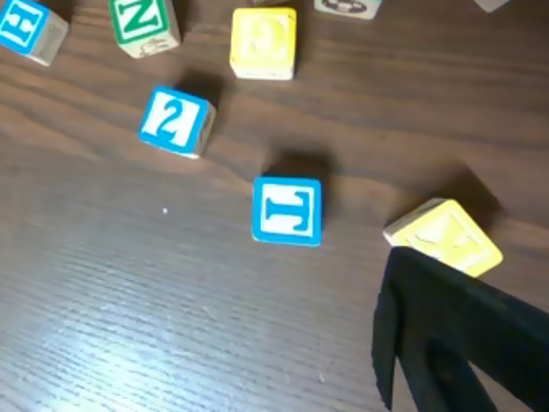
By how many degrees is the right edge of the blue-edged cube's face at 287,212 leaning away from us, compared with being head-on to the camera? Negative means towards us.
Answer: -2
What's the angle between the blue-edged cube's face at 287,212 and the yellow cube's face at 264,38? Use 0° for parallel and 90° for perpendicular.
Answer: 4 degrees
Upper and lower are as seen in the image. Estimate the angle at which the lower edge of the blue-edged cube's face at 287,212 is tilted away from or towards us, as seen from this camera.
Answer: away from us by 2 degrees
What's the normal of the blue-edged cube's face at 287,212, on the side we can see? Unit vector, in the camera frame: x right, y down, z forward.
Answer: [-0.05, 0.02, -1.00]
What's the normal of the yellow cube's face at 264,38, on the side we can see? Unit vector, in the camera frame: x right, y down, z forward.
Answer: [-0.05, 0.09, -0.99]
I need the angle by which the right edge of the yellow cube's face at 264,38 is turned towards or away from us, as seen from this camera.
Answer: towards us by 4 degrees
